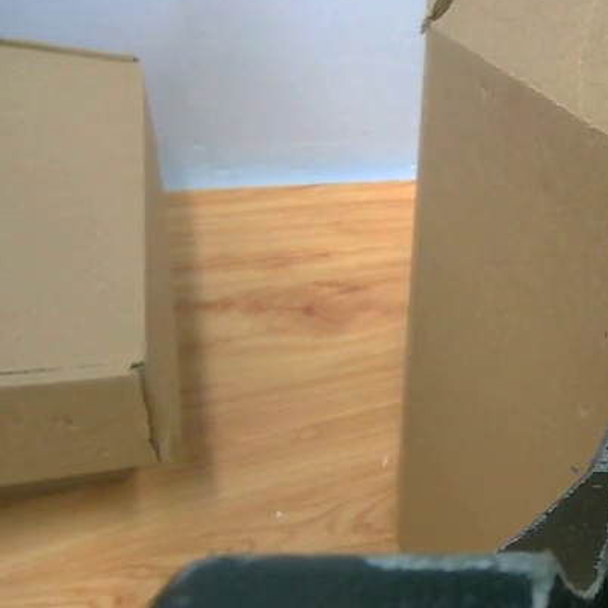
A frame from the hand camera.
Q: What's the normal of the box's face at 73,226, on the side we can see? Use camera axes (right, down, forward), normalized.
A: x=0.00, y=-0.74, z=-0.68
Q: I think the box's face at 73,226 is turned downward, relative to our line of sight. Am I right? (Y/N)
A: N
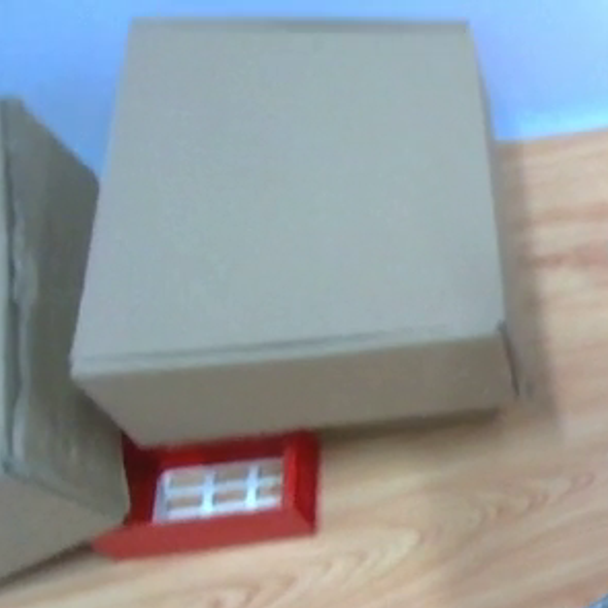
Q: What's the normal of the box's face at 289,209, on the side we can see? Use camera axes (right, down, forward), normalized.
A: x=-0.27, y=-0.66, z=-0.70
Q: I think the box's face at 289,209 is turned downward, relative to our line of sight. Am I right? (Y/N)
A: N
